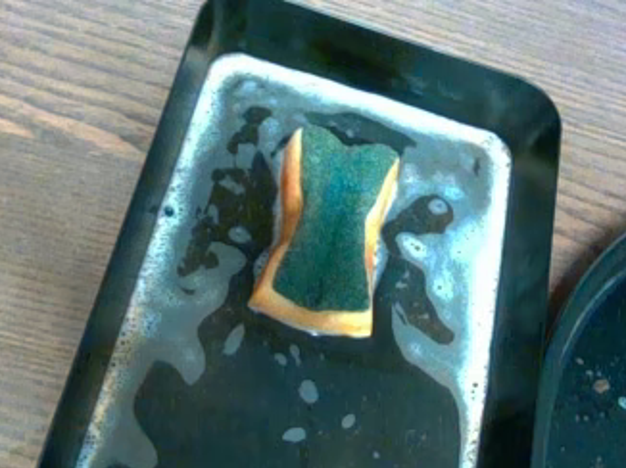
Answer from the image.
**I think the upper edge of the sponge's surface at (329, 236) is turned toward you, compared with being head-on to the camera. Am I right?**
No

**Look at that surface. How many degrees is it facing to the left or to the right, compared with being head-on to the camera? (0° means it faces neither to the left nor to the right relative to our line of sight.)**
14° to the right

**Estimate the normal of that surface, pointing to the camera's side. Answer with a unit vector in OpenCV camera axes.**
(0.19, -0.41, -0.89)

